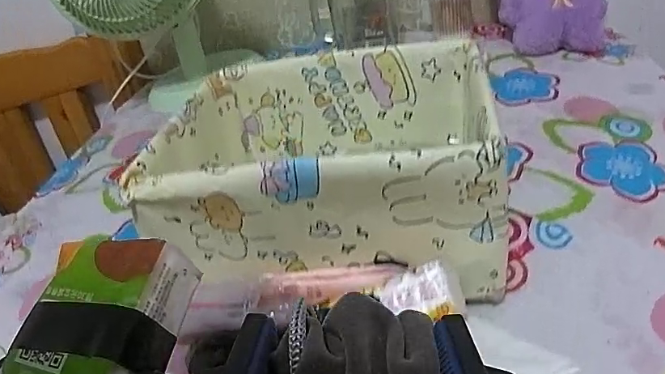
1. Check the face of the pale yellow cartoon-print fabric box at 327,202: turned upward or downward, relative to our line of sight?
Down.
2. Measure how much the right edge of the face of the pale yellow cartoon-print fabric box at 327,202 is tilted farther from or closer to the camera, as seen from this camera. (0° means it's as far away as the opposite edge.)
Closer by 9°.
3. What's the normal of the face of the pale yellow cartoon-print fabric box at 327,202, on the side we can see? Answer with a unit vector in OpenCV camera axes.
(-0.12, 0.58, -0.81)
